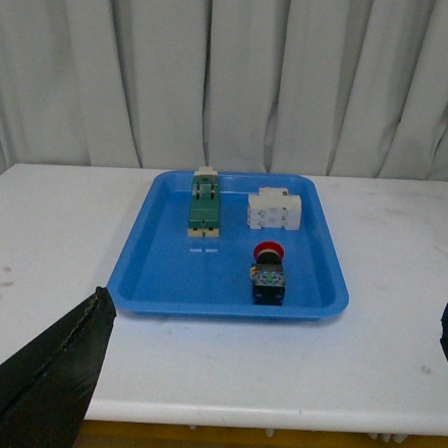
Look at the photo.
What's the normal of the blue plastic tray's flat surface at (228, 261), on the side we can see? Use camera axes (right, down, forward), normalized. (0.00, -0.83, -0.55)
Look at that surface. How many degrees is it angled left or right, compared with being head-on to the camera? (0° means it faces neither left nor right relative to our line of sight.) 0 deg
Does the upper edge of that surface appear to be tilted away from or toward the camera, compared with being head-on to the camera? Away from the camera
